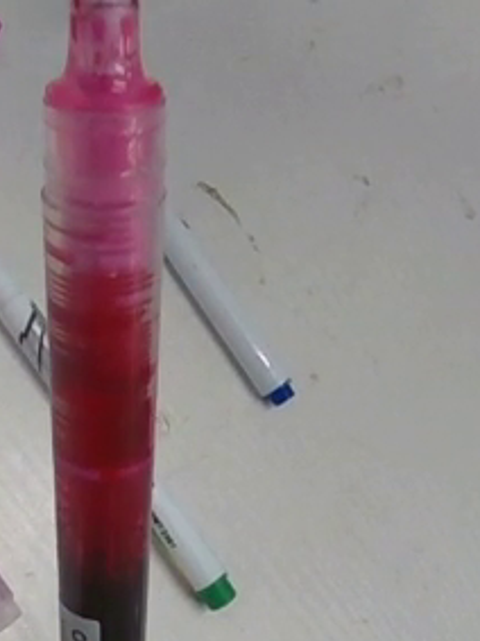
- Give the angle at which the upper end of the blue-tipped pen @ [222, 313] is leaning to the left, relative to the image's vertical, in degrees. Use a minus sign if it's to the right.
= 33
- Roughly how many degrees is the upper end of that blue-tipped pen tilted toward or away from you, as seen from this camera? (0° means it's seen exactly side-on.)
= away from me by 3°
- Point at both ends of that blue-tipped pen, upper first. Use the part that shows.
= [161, 220] and [281, 404]
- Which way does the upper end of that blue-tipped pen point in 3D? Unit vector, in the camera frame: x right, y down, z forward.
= (-0.55, -0.83, 0.04)
